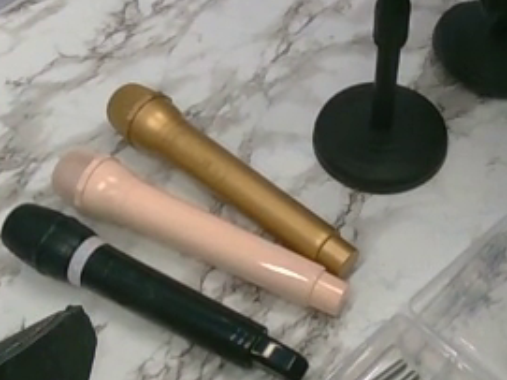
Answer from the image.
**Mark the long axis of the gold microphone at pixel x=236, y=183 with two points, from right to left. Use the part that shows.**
x=352, y=267 and x=114, y=93

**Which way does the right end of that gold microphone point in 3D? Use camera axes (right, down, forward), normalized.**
(0.75, 0.55, -0.38)

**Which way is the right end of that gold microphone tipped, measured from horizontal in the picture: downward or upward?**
Down.

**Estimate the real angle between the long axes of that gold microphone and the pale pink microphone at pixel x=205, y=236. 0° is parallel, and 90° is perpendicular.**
11 degrees.

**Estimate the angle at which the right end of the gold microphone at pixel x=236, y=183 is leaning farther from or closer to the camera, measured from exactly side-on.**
Closer by 25 degrees.

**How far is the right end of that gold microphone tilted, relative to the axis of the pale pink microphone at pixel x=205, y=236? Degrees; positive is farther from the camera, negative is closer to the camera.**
-5

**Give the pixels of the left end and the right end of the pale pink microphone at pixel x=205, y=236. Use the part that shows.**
x=58, y=163 and x=343, y=305

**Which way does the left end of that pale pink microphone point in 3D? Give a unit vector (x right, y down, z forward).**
(-0.86, -0.41, 0.30)

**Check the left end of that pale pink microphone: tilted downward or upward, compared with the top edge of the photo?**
Up.

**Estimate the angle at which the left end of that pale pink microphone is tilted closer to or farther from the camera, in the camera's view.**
Farther by 20 degrees.

